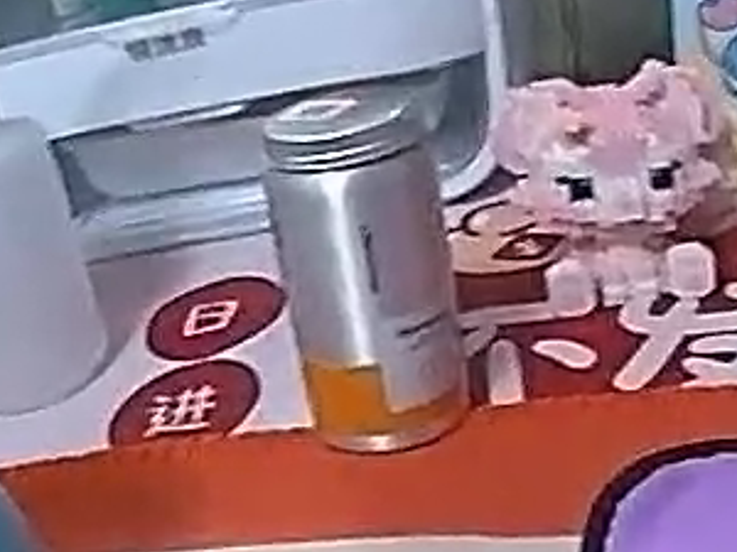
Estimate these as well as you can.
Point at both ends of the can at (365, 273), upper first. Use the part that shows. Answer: (337, 96) and (394, 451)
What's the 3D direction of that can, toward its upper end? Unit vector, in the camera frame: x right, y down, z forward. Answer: [-0.16, -0.92, -0.36]
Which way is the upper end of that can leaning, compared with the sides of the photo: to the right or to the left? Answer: left
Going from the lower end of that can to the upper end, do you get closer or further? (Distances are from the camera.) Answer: closer
